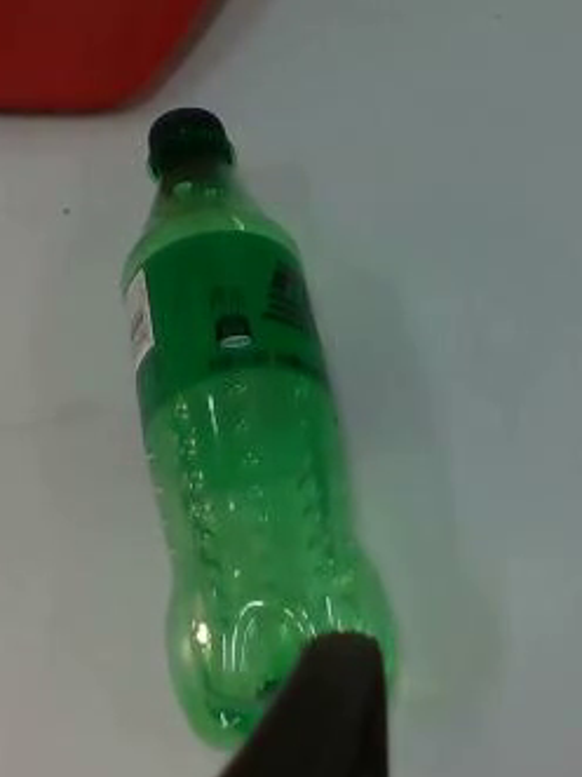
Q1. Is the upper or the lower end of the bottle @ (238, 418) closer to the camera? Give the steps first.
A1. Ends: lower (286, 734); upper (189, 108)
Axis, upper to lower (right, down, forward): (0.14, 0.72, -0.68)
Result: The lower end.

